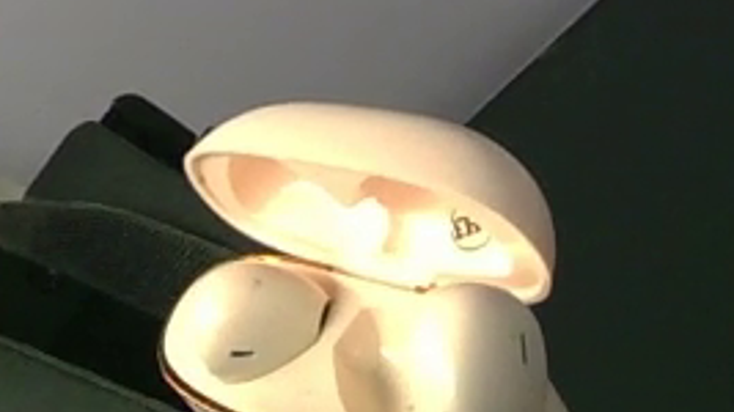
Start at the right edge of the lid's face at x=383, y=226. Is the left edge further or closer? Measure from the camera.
further
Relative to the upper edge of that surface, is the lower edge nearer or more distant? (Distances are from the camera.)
more distant
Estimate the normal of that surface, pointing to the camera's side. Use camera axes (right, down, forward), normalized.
x=-0.51, y=0.66, z=-0.55
